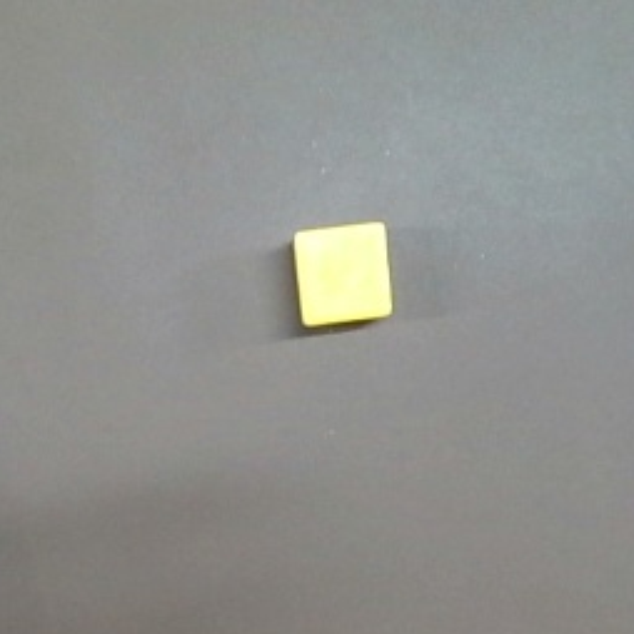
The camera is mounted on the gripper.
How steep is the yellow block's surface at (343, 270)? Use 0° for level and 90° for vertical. 2 deg
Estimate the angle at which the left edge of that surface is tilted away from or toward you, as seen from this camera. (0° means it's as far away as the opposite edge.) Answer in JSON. {"direction": "toward", "degrees": 2}
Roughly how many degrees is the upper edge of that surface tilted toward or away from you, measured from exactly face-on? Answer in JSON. {"direction": "away", "degrees": 4}
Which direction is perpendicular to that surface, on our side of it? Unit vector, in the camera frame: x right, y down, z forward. x=0.02, y=-0.03, z=-1.00
